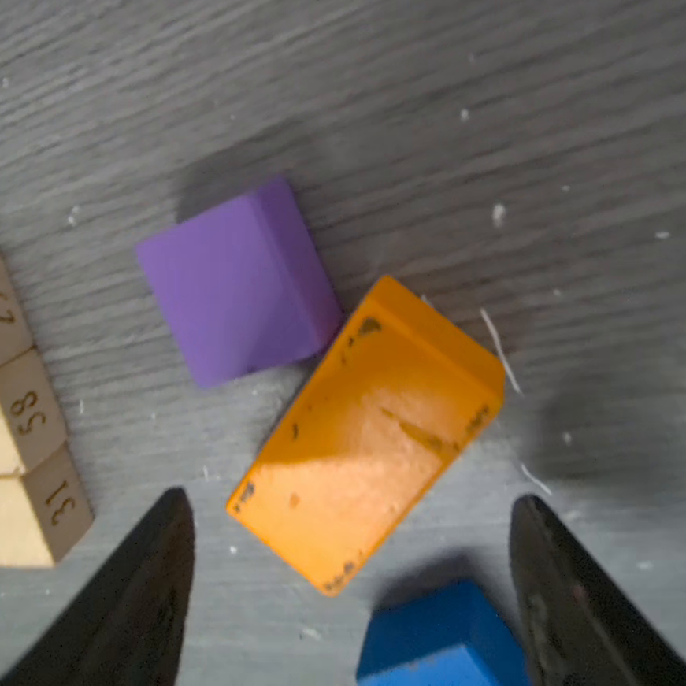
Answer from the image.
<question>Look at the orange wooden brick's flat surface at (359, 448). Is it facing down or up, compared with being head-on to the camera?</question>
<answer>down</answer>
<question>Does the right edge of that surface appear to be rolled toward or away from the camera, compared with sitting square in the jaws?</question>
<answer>toward</answer>
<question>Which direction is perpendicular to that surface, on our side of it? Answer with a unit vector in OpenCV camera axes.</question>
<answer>x=-0.29, y=0.43, z=-0.86</answer>
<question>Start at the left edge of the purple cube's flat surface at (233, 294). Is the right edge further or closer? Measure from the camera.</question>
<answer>closer</answer>
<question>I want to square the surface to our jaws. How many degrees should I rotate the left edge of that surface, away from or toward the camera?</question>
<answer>turn it toward the camera by 17°</answer>
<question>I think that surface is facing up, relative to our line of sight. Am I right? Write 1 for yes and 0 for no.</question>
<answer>0</answer>
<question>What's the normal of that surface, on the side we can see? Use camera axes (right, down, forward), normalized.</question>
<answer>x=-0.29, y=0.43, z=-0.85</answer>
